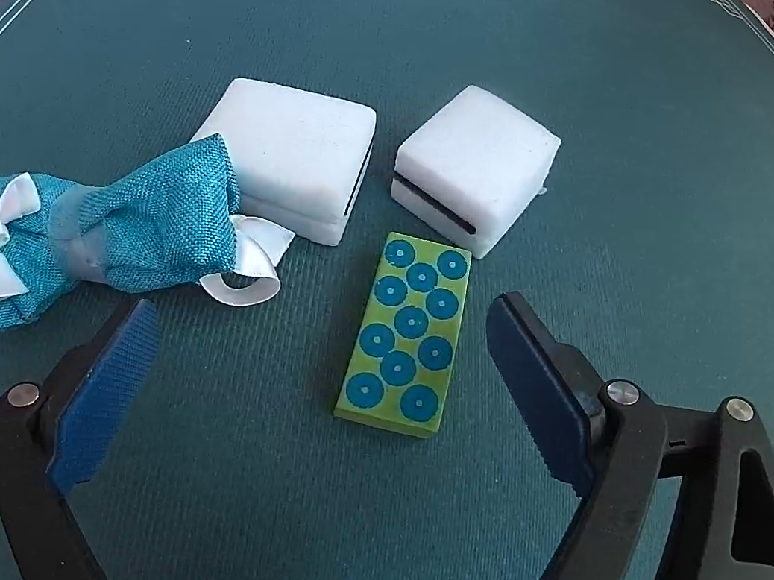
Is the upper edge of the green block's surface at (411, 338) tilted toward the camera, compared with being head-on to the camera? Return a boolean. False
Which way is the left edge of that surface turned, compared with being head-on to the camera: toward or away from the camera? Toward the camera
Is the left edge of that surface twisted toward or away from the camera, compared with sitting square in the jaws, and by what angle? 0 deg
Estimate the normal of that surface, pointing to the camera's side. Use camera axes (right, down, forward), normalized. (0.12, -0.42, -0.90)
